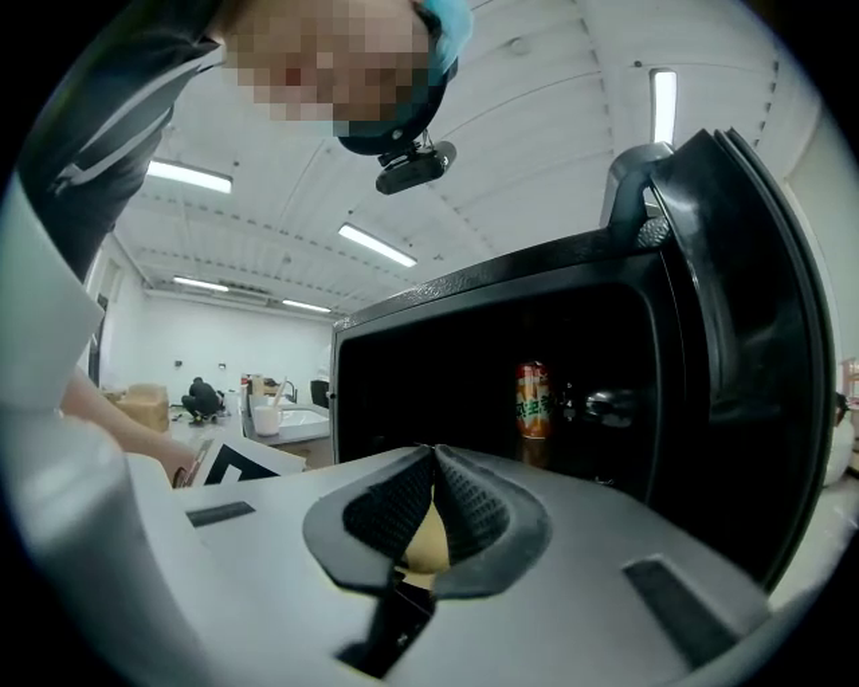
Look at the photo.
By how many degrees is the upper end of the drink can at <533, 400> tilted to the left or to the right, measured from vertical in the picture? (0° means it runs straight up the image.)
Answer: left by 2°
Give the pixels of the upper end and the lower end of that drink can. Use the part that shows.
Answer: <530, 363> and <534, 438>
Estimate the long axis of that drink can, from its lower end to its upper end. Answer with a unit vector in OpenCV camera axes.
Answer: (-0.02, -0.98, 0.18)
